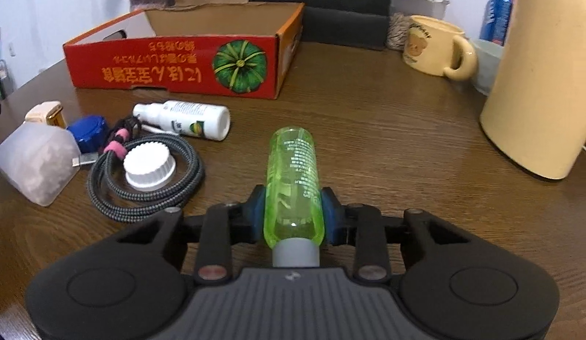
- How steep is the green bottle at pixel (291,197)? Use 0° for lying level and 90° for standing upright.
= 2 degrees
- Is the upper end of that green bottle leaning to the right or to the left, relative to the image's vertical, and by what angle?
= 3 degrees to the left
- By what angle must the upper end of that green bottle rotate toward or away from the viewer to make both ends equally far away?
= Turn it 46 degrees toward the viewer
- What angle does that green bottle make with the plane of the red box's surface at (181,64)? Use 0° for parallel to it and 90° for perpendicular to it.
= 79 degrees
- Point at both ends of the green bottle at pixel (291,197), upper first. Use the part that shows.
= (288,127) and (295,267)
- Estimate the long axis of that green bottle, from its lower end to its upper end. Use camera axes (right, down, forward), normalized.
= (-0.04, -0.67, 0.74)
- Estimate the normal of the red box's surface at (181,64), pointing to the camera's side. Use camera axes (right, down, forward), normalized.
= (-0.13, 0.72, -0.68)
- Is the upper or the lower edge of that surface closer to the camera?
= The upper edge
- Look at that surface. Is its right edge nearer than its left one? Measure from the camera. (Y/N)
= Y
